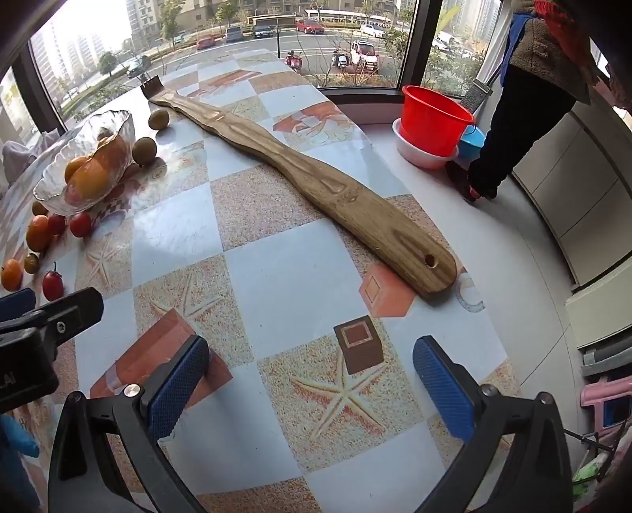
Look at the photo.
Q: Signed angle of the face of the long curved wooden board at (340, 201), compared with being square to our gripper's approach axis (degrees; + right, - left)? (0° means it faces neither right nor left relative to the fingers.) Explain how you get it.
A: Normal (right, down, forward): x=0.02, y=-0.46, z=-0.89
Fingers: x=-0.03, y=-0.20, z=0.98
Result: 0
